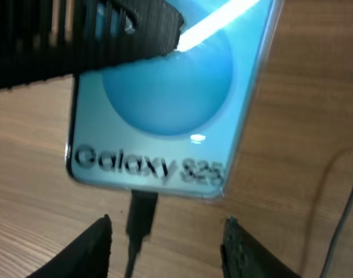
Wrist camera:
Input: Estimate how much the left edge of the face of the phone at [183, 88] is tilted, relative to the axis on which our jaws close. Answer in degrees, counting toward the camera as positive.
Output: 3
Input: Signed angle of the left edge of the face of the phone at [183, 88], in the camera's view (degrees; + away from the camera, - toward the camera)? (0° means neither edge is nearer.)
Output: -6
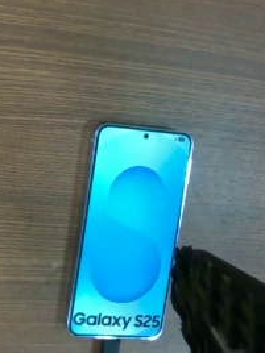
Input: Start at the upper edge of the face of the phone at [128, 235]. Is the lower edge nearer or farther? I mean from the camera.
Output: farther
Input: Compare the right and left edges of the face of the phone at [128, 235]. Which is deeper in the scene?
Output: right
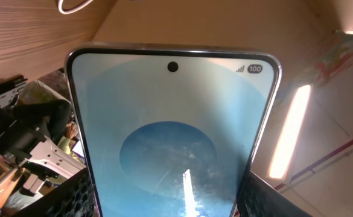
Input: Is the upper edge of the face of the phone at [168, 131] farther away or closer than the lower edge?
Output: closer
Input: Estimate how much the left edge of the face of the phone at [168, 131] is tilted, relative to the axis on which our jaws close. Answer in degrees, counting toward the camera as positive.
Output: 0
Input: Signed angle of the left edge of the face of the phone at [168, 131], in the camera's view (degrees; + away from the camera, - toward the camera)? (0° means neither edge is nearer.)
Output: 0
